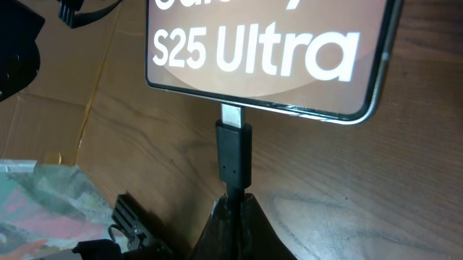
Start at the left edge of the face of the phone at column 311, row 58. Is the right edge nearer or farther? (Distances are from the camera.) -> Nearer.
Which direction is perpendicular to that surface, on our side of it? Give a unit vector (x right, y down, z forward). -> (-0.54, 0.14, -0.83)
